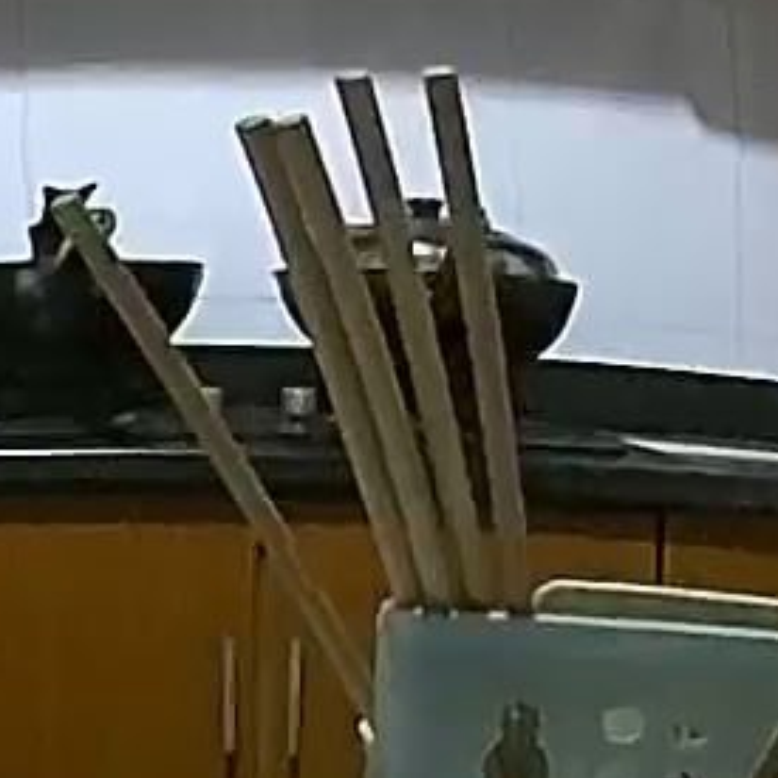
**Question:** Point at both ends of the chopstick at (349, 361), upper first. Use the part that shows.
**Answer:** (272, 114) and (418, 611)

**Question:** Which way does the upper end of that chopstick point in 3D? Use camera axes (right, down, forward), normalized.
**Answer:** [-0.23, -0.89, -0.40]

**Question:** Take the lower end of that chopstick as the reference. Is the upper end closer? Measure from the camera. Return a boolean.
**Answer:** True

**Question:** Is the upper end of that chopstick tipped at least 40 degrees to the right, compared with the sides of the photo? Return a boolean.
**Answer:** False

